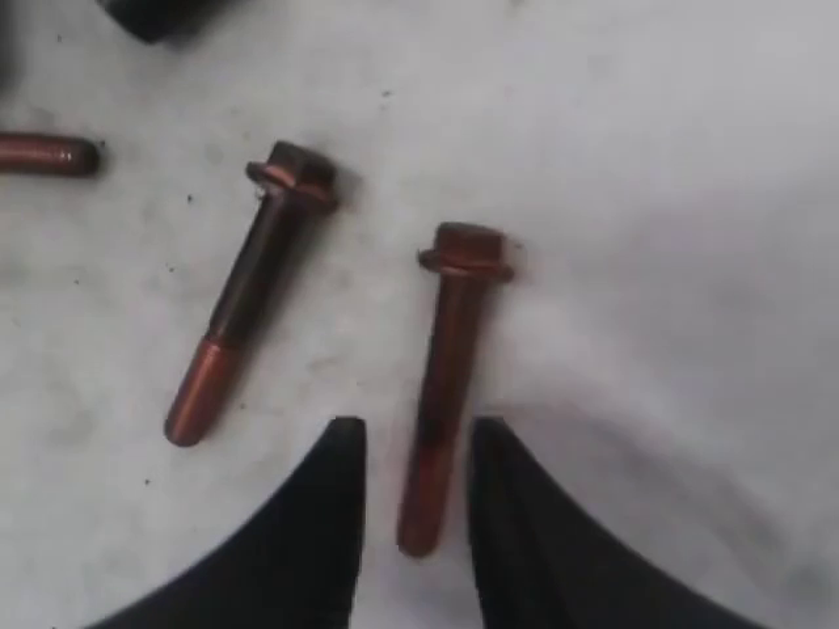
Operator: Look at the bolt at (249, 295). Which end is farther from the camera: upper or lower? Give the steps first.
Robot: Ends: upper (314, 153); lower (178, 446)
Axis, lower to upper (right, down, forward): [0.46, -0.85, -0.28]
Result: lower
